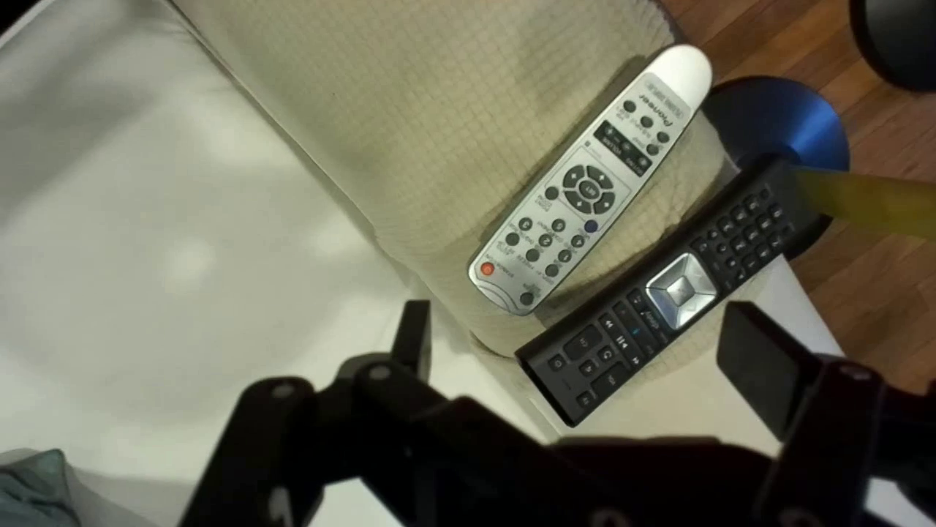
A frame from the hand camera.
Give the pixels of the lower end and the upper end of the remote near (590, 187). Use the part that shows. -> (490, 300) and (706, 56)
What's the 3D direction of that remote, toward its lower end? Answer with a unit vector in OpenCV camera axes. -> (-0.65, 0.75, 0.15)
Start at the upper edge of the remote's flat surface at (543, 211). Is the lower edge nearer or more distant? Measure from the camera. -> More distant.
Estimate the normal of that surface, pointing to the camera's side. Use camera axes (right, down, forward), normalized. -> (0.05, 0.27, -0.96)
